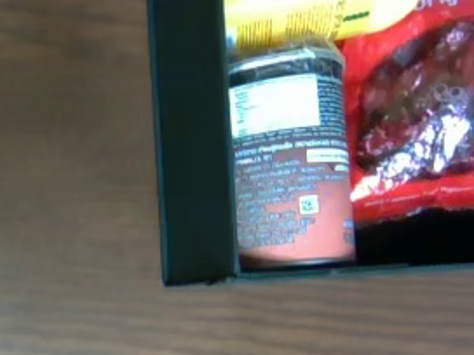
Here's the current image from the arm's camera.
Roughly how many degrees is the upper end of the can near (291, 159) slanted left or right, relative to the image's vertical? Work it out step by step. Ends: upper (286, 46); lower (296, 266)
Result: 3 deg left.
